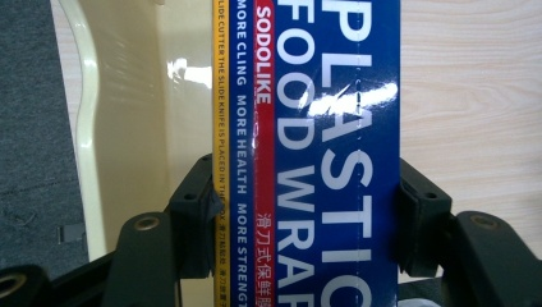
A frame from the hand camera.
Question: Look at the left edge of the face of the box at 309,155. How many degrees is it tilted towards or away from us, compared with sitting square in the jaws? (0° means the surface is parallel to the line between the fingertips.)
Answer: 3° towards

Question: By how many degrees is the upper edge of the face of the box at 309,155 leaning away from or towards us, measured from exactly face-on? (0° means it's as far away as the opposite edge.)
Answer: 2° towards

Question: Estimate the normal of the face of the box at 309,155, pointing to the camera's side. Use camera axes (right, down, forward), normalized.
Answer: (0.06, 0.02, -1.00)

